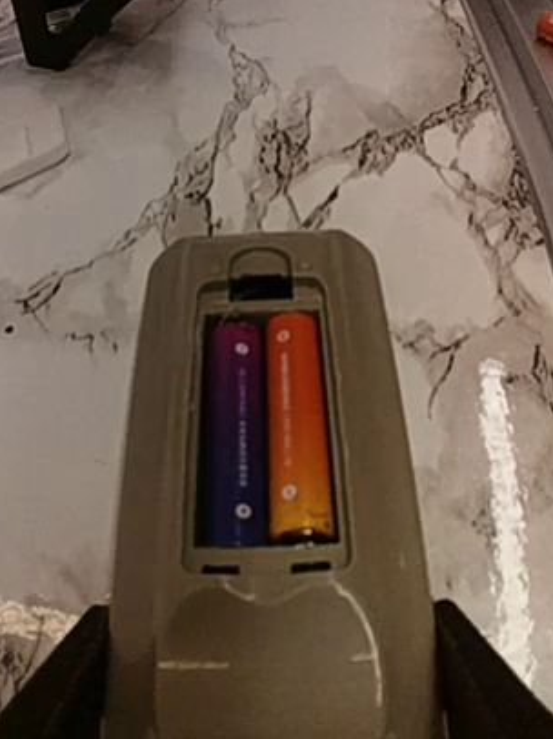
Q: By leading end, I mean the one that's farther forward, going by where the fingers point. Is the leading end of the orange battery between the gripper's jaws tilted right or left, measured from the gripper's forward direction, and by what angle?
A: Left by 1 degree.
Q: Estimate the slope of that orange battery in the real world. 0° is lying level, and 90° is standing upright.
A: 9 degrees.
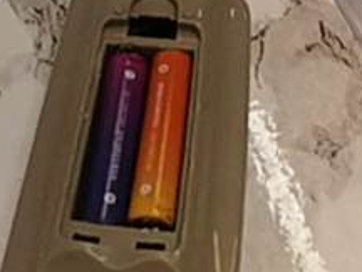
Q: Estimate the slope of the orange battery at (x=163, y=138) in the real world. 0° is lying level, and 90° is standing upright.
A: 0 degrees.
